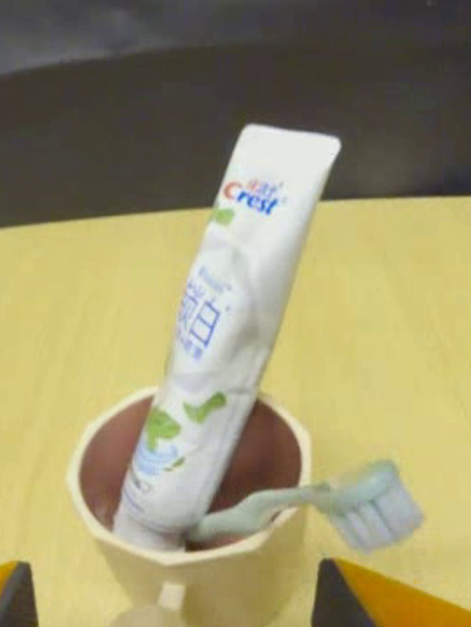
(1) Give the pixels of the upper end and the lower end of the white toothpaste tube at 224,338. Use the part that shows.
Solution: 292,126 and 148,548
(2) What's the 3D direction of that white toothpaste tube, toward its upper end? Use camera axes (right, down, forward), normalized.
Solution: [0.28, -0.94, -0.19]
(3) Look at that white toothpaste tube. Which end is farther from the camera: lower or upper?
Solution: The lower end
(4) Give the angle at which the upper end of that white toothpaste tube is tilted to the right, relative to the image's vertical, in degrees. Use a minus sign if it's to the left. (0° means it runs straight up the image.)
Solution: 19
